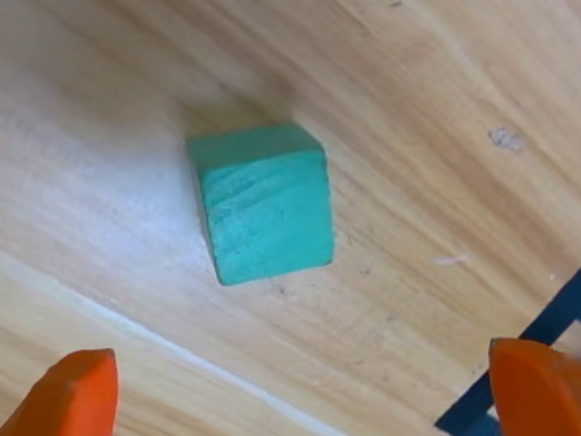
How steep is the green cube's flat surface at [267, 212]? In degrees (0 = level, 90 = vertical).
1°.
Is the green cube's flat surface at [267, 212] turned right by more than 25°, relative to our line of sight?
No.
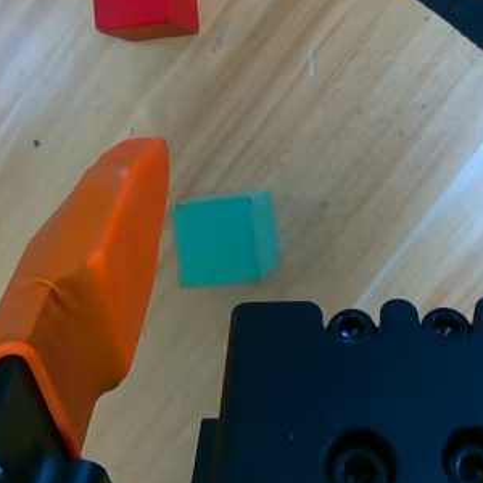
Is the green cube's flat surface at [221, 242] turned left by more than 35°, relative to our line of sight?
No.
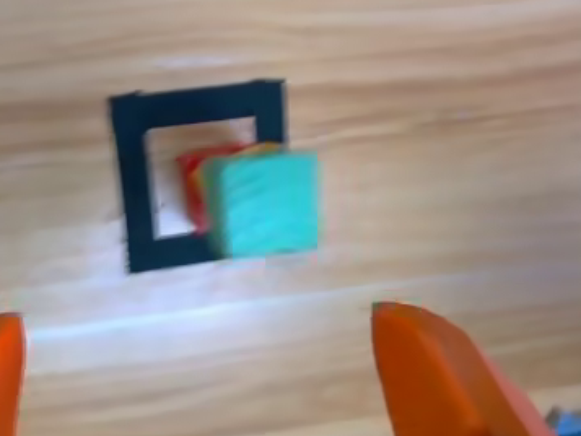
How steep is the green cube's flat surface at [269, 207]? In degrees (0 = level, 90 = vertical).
2°.
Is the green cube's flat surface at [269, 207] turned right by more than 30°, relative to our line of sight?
No.
